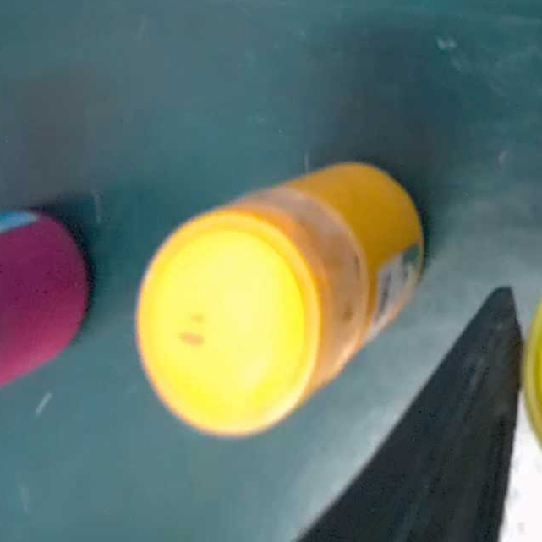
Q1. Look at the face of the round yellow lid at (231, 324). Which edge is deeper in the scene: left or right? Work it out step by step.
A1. Normal (right, down, forward): x=-0.57, y=0.29, z=-0.77
Result: left

